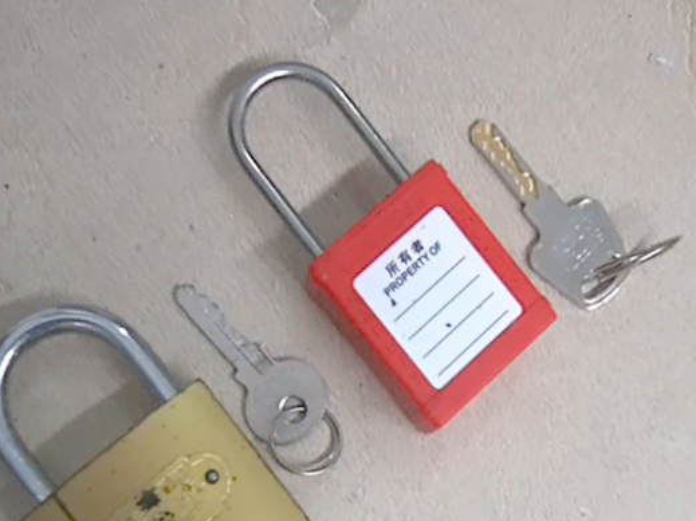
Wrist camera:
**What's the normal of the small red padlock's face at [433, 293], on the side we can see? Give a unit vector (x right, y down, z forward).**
[0.07, -0.24, -0.97]

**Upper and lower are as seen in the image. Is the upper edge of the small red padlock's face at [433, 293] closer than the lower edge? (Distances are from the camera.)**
No.

